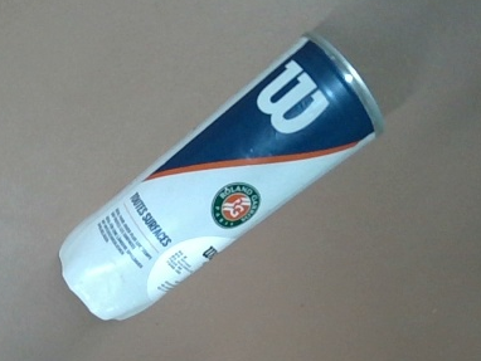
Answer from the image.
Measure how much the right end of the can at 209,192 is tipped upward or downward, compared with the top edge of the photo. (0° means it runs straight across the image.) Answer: Up by 39°.
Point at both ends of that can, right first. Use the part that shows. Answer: 356,71 and 79,298
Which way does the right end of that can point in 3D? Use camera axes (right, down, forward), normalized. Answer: [0.78, -0.63, -0.03]
